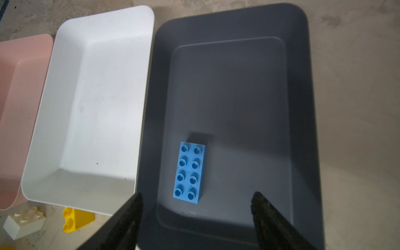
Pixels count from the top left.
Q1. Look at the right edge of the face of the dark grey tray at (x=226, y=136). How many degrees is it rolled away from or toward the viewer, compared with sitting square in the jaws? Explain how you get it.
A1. Normal (right, down, forward): x=-0.19, y=-0.17, z=-0.97
Line between the fingertips: x=1.00, y=0.00, z=0.03
Result: 13° toward the viewer.

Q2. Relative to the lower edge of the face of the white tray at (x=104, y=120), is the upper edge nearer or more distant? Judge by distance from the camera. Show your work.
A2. Normal (right, down, forward): x=-0.20, y=-0.17, z=-0.96
Result: More distant.

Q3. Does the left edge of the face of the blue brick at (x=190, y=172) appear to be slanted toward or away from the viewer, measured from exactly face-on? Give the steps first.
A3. Normal (right, down, forward): x=-0.24, y=-0.15, z=-0.96
Result: Away from the viewer.

